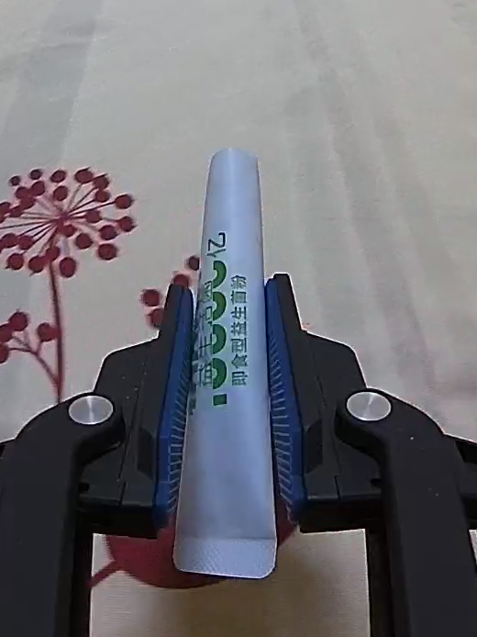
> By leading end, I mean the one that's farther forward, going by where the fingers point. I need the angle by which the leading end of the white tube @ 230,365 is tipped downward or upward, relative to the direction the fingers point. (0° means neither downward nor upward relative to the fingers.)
Up by 32°.
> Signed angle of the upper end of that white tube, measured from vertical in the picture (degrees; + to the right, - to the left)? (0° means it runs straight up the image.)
1
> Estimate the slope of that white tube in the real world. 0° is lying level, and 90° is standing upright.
5°.
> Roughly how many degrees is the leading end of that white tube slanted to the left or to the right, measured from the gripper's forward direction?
Right by 2°.
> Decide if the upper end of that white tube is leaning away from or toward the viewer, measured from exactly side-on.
Away.
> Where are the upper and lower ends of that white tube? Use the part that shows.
233,149 and 225,577
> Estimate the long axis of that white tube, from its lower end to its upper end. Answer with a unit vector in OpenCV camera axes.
(0.01, -0.89, 0.45)
